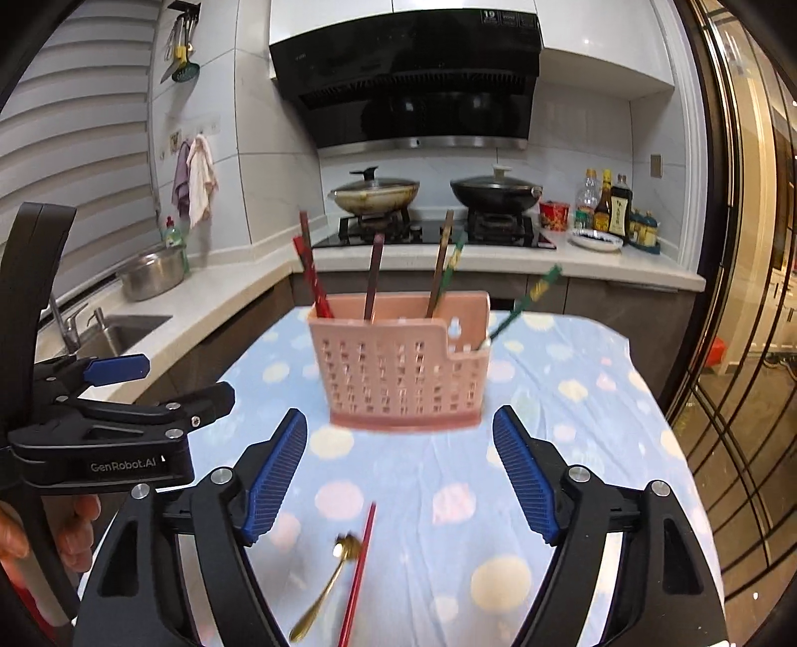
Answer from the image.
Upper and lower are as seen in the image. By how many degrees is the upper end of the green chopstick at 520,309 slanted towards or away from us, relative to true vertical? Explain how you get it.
Ends: upper 560,266; lower 478,350
Axis, lower to upper (right, down, forward): [0.42, -0.62, -0.66]
Up: [-0.06, -0.88, -0.48]
Result: 6 deg towards us
